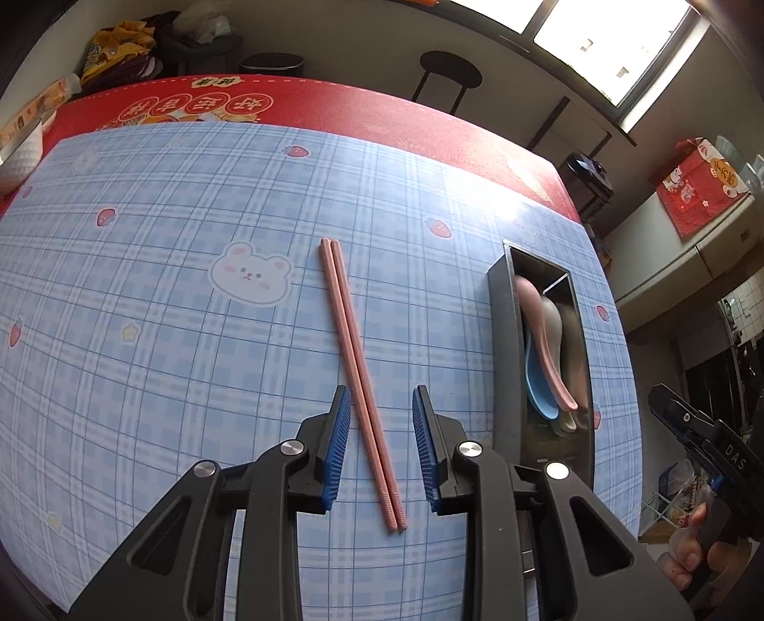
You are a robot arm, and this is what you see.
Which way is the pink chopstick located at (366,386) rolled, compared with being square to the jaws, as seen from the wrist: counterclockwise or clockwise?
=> CCW
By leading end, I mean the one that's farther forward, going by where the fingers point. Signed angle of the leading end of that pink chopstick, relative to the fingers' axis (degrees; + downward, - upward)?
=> -54
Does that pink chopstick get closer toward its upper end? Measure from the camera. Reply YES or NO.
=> NO
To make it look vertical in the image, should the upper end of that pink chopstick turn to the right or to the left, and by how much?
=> turn it right by 14°
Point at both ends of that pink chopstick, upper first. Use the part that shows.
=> (334,239) and (404,529)
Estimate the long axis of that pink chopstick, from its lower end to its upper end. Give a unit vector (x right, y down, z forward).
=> x=-0.24, y=-0.90, z=0.37
